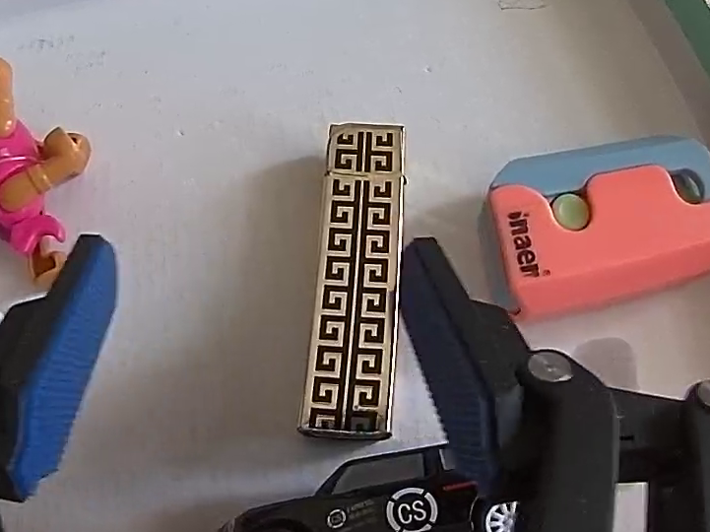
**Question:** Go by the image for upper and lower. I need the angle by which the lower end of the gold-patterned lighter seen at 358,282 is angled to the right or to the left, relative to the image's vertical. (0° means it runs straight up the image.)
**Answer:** 5 degrees to the left

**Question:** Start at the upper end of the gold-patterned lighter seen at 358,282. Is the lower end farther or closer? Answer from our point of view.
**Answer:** closer

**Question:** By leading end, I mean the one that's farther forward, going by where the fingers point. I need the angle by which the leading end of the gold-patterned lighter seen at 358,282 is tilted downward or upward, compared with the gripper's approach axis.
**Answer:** 41 degrees upward

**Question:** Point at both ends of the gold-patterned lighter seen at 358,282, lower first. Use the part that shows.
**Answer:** 341,439 and 369,123

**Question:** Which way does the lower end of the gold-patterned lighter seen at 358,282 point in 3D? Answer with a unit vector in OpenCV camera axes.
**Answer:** x=-0.07, y=0.95, z=-0.32

